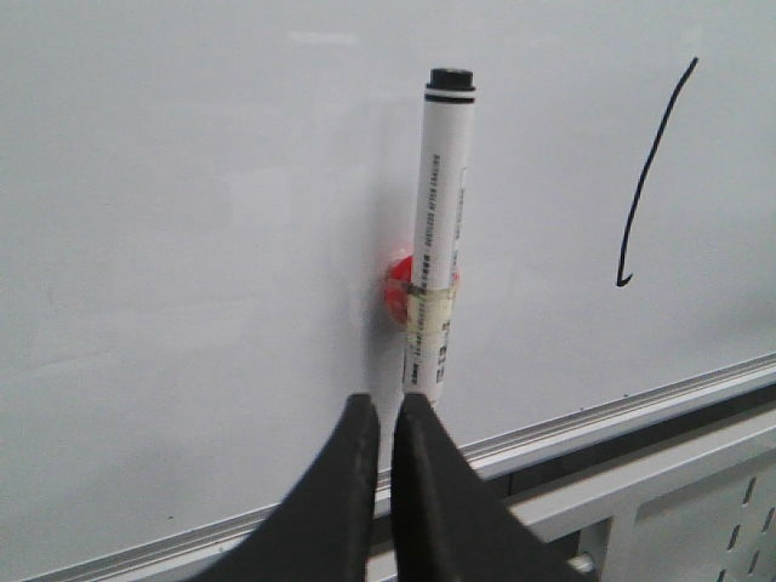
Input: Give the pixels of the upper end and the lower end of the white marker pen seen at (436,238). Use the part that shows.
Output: (450,69) and (422,402)
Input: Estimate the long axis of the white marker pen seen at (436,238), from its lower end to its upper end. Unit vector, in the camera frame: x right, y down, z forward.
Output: x=0.05, y=-0.91, z=-0.41
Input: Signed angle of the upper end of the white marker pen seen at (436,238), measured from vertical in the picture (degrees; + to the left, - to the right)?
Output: -5
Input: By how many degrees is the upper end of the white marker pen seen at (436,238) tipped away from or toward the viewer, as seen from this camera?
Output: toward by 20 degrees
